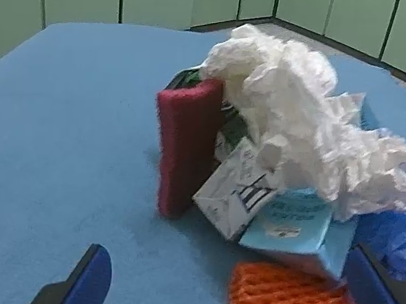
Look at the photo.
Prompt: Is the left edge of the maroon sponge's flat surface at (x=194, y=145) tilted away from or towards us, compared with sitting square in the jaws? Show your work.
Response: Normal (right, down, forward): x=0.64, y=0.44, z=-0.63
Line between the fingertips: x=1.00, y=0.01, z=-0.07
Result: Towards

